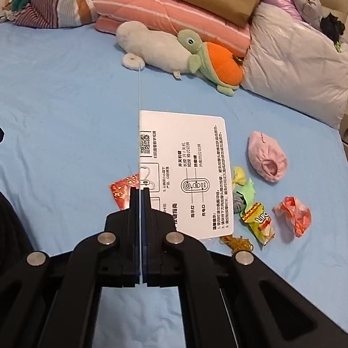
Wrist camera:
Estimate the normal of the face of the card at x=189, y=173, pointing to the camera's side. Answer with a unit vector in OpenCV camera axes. x=0.35, y=-0.23, z=-0.91
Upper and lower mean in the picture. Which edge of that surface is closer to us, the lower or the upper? The lower edge
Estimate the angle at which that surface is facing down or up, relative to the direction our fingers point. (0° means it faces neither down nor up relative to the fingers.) 37 degrees up
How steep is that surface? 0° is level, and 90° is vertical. 19 degrees
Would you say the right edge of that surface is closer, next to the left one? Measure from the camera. No
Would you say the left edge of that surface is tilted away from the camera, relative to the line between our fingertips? No
